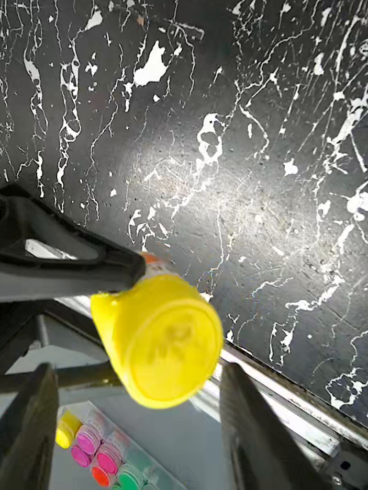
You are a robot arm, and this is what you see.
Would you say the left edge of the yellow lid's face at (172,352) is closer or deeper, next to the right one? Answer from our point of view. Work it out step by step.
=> Normal (right, down, forward): [0.46, 0.26, -0.85]
Result: Closer.
